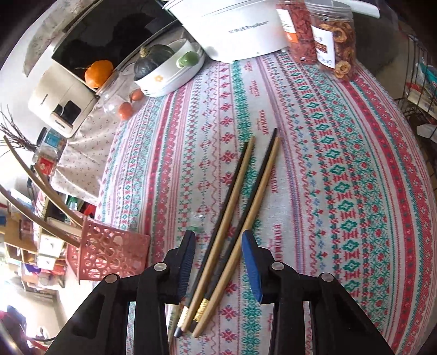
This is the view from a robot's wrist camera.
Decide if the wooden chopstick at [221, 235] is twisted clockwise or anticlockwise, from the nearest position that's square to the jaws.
Clockwise
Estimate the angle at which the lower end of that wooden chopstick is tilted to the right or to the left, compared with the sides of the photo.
To the left by 20 degrees
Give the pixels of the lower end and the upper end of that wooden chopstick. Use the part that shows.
[184, 331] and [254, 136]
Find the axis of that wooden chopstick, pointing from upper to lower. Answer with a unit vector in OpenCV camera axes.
x=-0.34, y=0.90, z=-0.28
